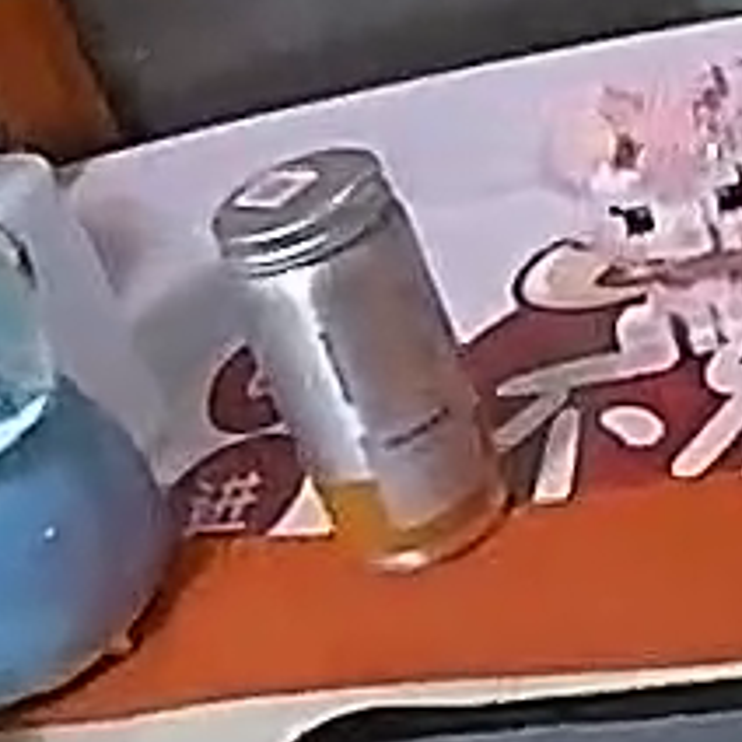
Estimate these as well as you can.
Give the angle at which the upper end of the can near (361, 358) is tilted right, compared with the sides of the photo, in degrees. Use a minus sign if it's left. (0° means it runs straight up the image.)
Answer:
-22
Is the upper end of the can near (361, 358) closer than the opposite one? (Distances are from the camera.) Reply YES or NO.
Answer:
YES
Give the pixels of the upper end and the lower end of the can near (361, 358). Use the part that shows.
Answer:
(281, 158) and (444, 558)
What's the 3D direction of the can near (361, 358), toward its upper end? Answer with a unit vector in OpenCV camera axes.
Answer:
[-0.36, -0.85, -0.39]
